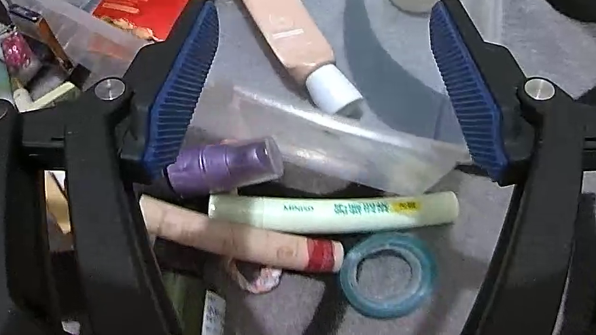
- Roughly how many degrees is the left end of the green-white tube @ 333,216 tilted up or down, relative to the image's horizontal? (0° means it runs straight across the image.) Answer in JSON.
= {"direction": "down", "degrees": 1}
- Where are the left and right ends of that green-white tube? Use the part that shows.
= 208,209 and 458,205
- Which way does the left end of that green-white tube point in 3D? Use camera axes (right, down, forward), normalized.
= (-1.00, -0.03, -0.07)
